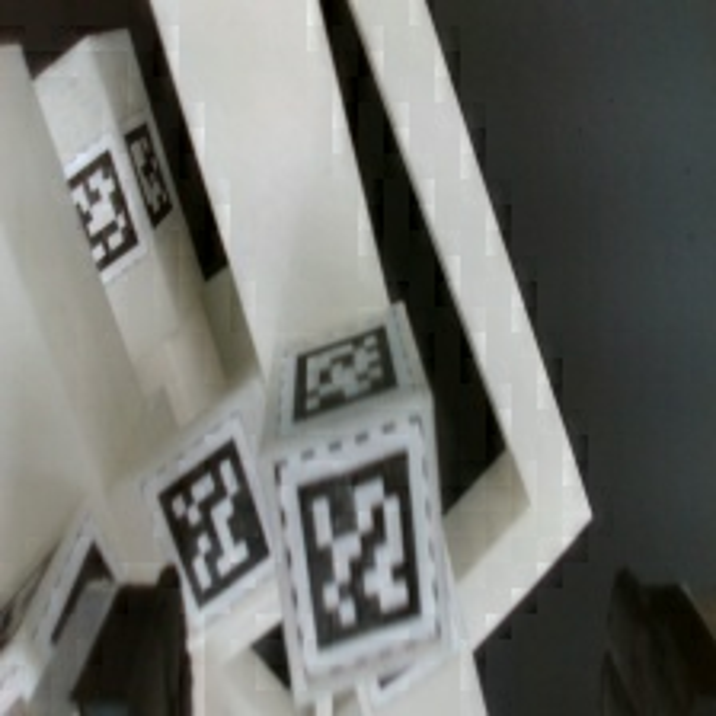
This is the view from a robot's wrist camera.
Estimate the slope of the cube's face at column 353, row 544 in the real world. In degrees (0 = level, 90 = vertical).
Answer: 2 degrees
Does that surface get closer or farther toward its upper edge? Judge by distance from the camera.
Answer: closer
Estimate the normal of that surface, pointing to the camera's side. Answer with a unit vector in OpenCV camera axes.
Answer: x=0.04, y=0.31, z=-0.95
